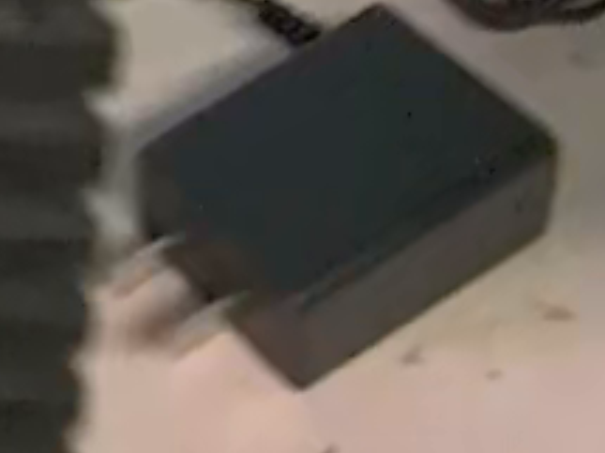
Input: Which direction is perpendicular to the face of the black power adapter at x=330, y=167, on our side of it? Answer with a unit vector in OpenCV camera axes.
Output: [0.03, -0.53, -0.84]
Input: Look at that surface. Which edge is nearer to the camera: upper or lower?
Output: Lower.
